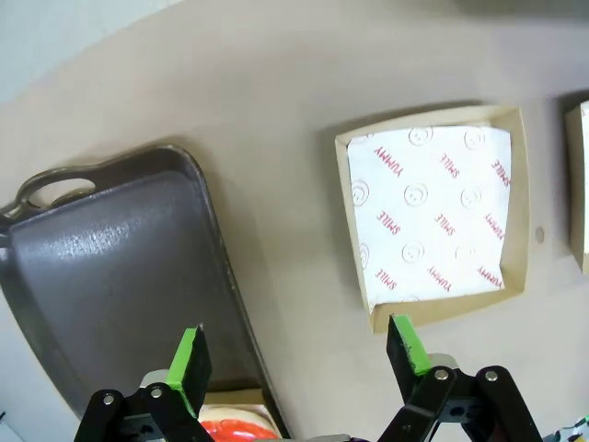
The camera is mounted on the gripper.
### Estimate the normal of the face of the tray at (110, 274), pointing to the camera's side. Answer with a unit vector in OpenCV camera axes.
(-0.07, 0.27, -0.96)

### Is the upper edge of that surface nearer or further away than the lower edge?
Nearer.

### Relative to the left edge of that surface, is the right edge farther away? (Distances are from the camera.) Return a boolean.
False

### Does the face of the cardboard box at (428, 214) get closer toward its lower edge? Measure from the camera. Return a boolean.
False

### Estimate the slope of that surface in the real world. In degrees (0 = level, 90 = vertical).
1 deg.

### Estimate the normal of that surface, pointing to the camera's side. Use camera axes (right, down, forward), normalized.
(-0.06, 0.29, -0.96)

